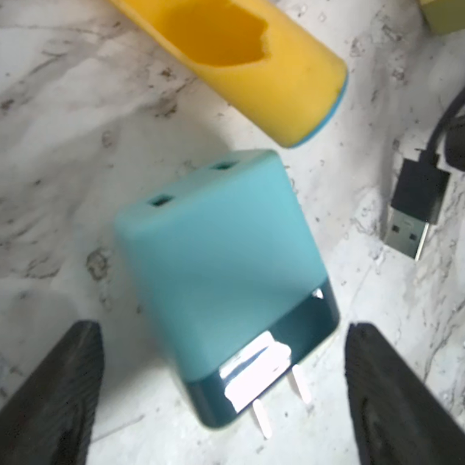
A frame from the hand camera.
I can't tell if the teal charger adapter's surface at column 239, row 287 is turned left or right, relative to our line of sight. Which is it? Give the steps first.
Normal (right, down, forward): (0.42, 0.14, -0.90)
Result: Right.
